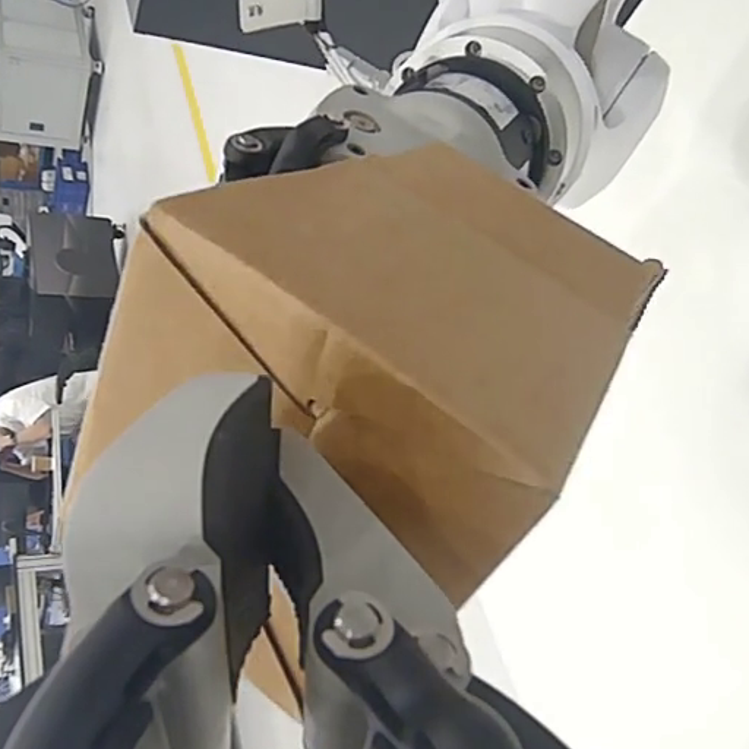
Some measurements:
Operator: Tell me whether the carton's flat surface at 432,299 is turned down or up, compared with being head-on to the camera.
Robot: up
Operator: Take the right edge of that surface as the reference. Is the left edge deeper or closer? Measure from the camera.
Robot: closer
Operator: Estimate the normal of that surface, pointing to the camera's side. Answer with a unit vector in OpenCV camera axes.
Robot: (0.37, -0.68, -0.64)
